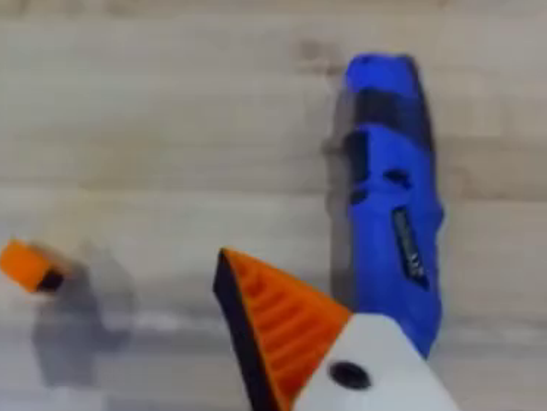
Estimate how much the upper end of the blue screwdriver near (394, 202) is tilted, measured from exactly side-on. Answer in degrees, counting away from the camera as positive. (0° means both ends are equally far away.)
16
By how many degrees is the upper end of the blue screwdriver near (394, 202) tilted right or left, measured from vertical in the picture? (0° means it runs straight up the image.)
Left by 4°.
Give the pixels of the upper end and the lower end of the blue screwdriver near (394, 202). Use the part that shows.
(384, 50) and (403, 355)
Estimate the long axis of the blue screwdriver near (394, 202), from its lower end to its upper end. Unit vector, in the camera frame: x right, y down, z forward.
(-0.01, -0.96, 0.27)
